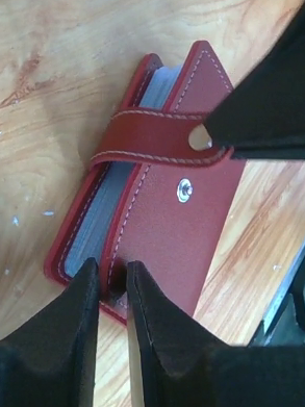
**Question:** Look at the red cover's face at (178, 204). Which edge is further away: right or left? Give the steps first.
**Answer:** Normal (right, down, forward): (0.81, 0.11, -0.57)
Result: right

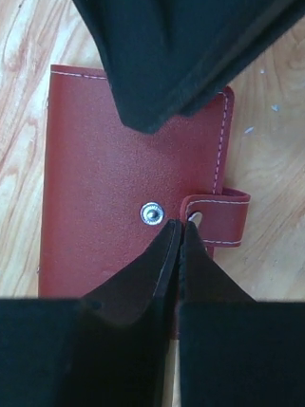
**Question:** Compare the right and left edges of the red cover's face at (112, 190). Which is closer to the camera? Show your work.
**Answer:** Normal (right, down, forward): (-0.26, 0.24, -0.94)
Result: right

